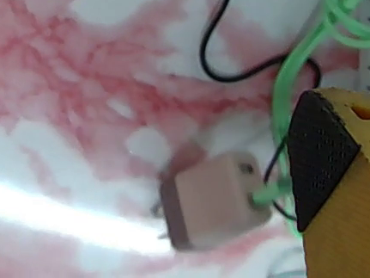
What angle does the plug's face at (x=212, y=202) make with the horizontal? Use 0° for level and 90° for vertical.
61°

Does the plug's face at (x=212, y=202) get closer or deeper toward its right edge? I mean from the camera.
closer

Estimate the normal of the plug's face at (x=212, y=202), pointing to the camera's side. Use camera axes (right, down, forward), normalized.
x=-0.47, y=-0.16, z=-0.87

